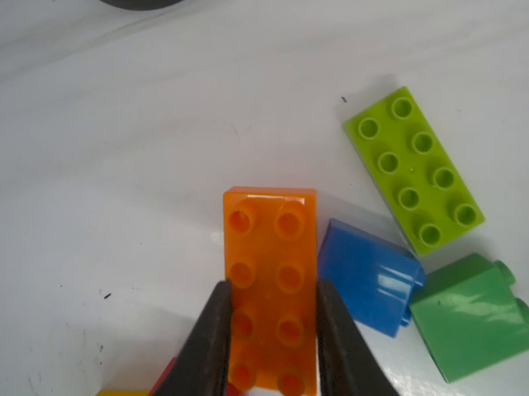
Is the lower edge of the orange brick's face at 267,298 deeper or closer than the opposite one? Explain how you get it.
Normal (right, down, forward): (-0.15, 0.11, -0.98)
Result: Deeper.
